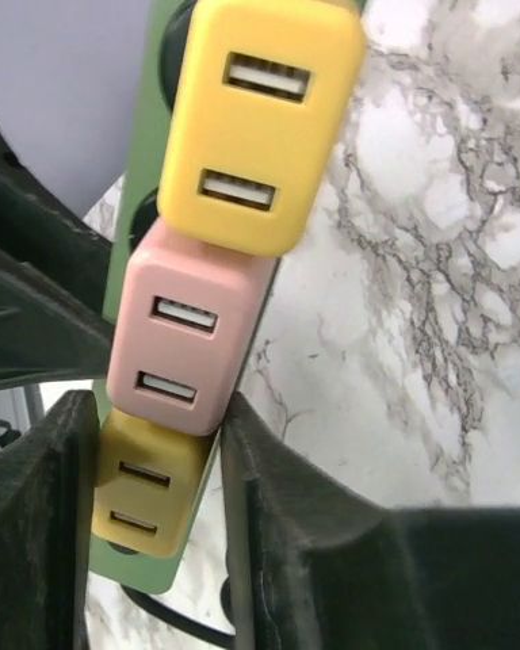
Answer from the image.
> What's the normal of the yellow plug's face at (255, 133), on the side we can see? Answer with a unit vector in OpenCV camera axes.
(-0.09, 0.46, -0.88)
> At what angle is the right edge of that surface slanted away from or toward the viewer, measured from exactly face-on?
toward by 5 degrees
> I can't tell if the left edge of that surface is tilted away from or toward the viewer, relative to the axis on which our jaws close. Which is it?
away
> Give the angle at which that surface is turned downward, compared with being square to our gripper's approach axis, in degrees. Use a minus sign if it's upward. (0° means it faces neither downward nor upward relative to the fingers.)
-22
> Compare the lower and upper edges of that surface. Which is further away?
lower
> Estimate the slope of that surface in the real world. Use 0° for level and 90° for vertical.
53 degrees
